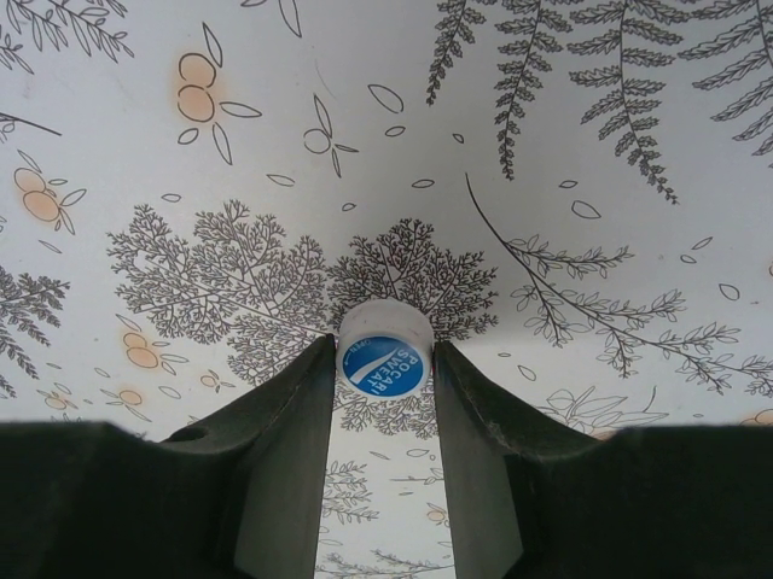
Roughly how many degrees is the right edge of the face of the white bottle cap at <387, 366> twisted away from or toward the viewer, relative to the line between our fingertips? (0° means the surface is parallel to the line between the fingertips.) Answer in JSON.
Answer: {"direction": "toward", "degrees": 2}
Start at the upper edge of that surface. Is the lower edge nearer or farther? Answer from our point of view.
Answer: Farther.
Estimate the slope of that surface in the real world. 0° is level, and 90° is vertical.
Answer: 3 deg.
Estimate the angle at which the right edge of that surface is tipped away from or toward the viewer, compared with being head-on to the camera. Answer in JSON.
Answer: {"direction": "toward", "degrees": 3}
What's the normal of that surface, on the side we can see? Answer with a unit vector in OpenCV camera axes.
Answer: (-0.04, 0.52, -0.85)
